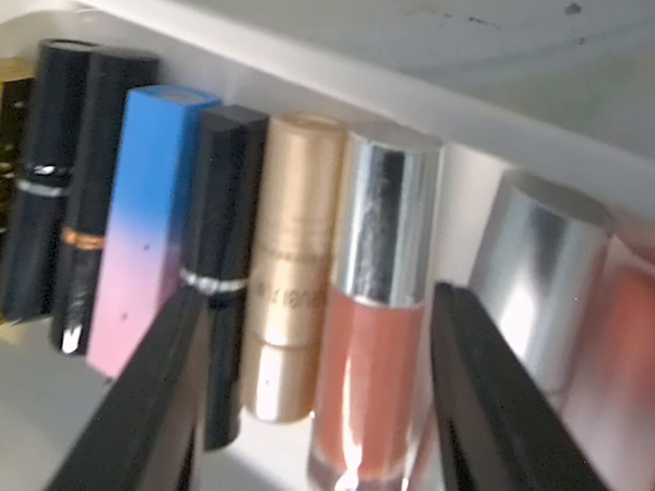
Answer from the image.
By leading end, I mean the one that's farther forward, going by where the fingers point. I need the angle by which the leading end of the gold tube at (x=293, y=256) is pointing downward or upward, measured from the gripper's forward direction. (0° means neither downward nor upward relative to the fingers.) 63 degrees upward.
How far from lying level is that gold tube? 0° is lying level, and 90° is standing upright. 1 degree.
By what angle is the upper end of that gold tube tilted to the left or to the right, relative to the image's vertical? 7 degrees to the right.
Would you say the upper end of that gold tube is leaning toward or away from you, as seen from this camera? Toward me.
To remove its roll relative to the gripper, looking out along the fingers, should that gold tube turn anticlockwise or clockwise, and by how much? Turn it 8 degrees anticlockwise.
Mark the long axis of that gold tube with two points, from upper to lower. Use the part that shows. (x=310, y=116) and (x=273, y=423)
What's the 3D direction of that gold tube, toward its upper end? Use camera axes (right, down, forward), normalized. x=0.14, y=-0.92, z=-0.38
